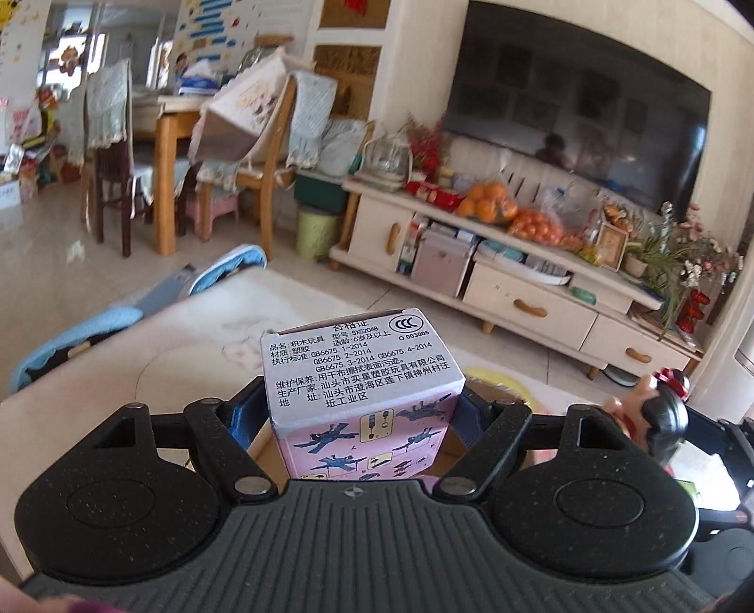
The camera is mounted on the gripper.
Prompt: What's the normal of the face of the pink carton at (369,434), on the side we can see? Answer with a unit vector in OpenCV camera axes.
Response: (0.33, 0.55, -0.77)

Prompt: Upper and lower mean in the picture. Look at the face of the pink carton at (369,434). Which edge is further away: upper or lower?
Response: the lower edge

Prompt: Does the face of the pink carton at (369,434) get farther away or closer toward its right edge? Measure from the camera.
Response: farther away

